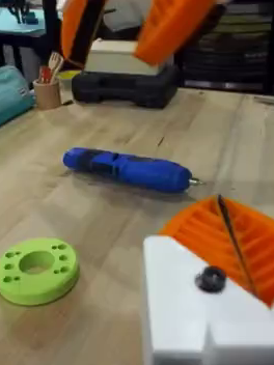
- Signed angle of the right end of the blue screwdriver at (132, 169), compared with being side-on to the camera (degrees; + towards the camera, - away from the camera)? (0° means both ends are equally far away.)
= 24
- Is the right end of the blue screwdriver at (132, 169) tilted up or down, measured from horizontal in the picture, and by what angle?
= 13° down.
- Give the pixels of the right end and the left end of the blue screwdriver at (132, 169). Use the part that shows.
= (201, 185) and (64, 154)
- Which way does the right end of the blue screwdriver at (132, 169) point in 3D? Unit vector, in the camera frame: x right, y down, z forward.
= (0.90, 0.22, -0.38)
